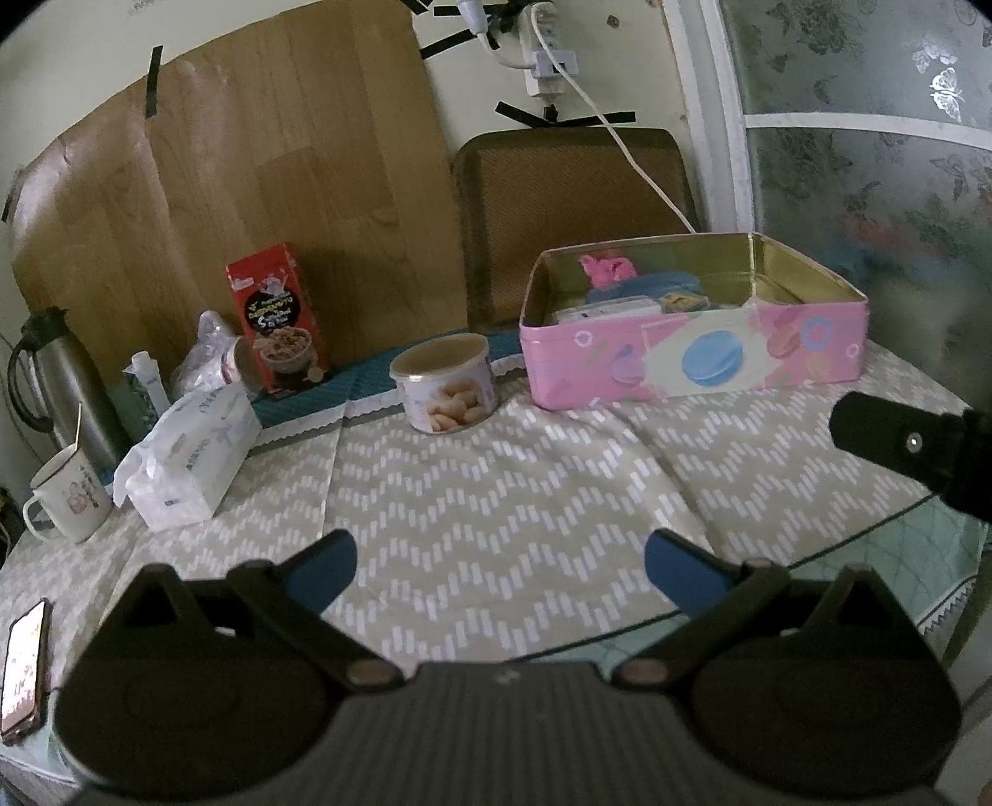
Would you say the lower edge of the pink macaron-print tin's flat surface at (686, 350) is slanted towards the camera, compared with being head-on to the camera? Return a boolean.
False
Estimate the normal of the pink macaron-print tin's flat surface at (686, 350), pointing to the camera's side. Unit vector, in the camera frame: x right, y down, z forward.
[-0.15, 0.47, -0.87]
